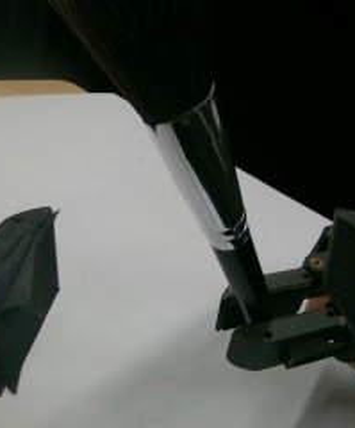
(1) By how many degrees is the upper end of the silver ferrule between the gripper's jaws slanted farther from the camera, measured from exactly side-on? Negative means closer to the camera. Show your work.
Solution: Ends: upper column 180, row 104; lower column 234, row 248
Axis, lower to upper (right, down, forward): [-0.31, -0.62, -0.72]
Result: -45
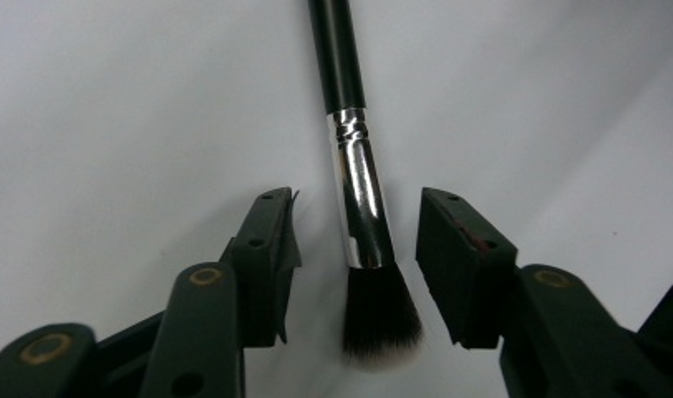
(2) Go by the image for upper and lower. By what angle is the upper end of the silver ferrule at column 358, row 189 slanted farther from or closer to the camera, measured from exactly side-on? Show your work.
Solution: Ends: upper column 345, row 109; lower column 371, row 268
Axis, lower to upper (right, down, forward): [-0.16, -0.99, -0.04]
Result: closer to the camera by 1°
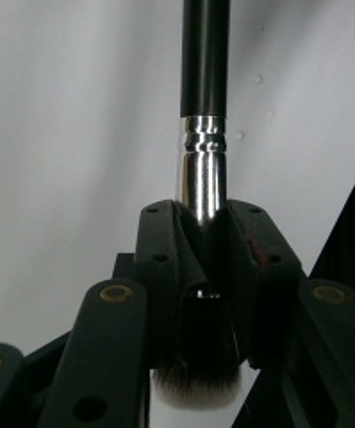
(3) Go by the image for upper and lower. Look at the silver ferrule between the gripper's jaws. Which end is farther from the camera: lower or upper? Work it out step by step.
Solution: Ends: upper column 200, row 116; lower column 206, row 227
Axis, lower to upper (right, down, forward): [-0.06, -0.97, -0.24]
Result: the lower end
